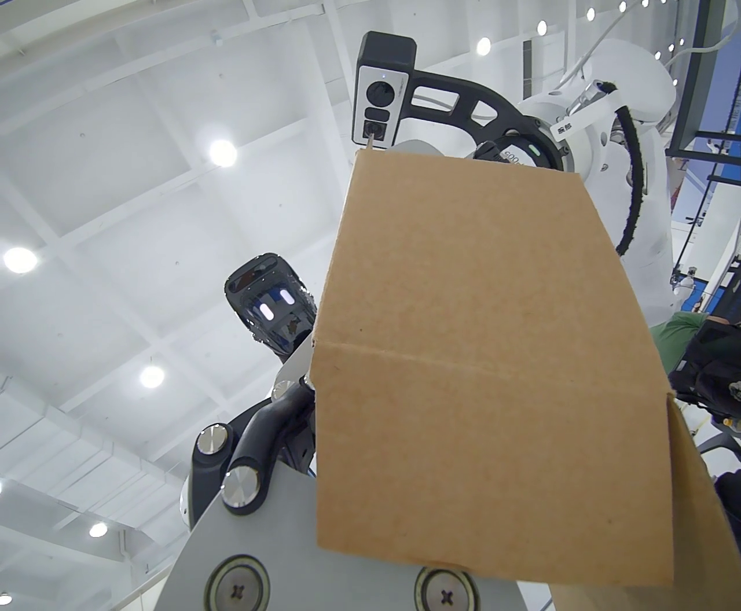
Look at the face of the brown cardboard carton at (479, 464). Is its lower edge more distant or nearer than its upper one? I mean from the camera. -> more distant
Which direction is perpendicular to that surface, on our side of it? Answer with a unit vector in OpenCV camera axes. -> x=0.01, y=0.08, z=-1.00
